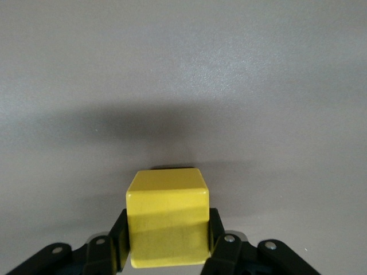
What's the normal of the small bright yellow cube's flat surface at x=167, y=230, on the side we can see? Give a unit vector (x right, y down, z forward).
[0.02, 0.05, -1.00]
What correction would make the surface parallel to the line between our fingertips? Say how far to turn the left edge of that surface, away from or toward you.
Turn it 1° away from me
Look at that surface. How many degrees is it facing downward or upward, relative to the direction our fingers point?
4° up
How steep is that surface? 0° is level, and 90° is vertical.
7°
